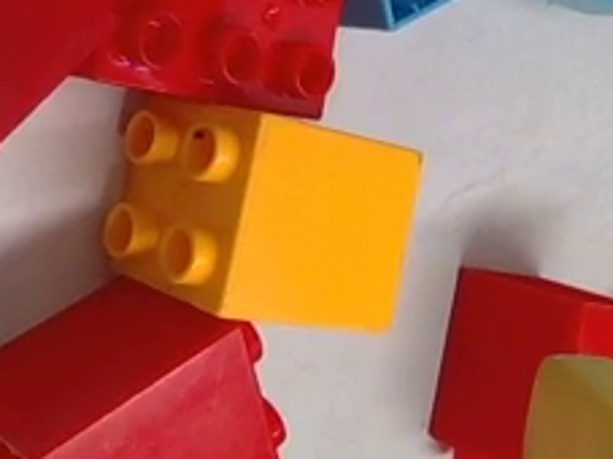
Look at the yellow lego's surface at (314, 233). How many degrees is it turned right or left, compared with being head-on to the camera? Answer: 44 deg right
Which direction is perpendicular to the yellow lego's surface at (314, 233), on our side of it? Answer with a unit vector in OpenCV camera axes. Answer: (0.67, 0.20, -0.71)
